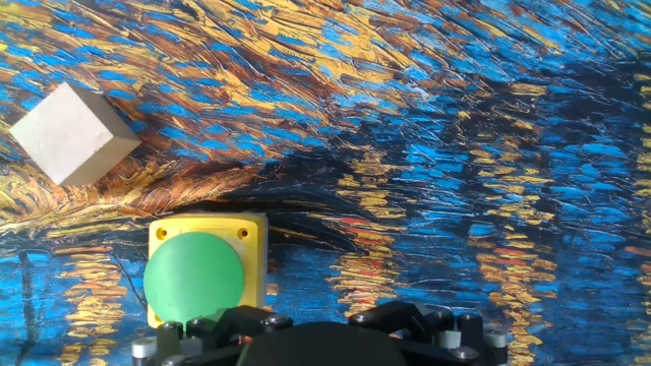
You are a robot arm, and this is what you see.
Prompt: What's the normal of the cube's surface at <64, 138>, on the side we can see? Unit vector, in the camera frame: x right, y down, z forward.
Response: [0.01, 0.03, -1.00]

